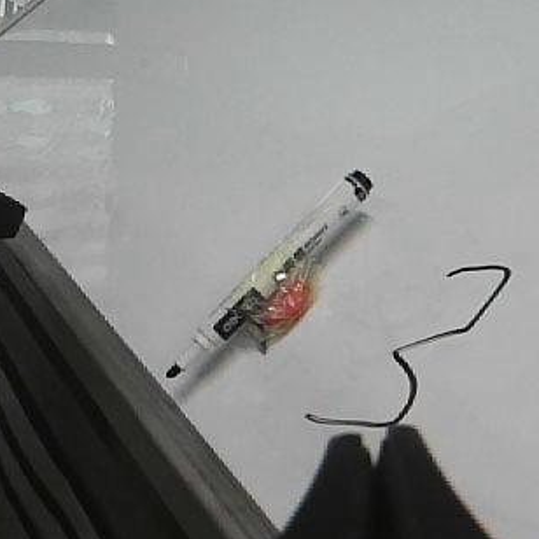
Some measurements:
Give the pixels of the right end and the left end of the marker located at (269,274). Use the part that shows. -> (367,176) and (167,376)
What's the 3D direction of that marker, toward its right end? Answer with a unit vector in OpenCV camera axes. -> [0.70, -0.71, 0.10]
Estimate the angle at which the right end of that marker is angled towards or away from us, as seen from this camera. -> Away from us by 6 deg.
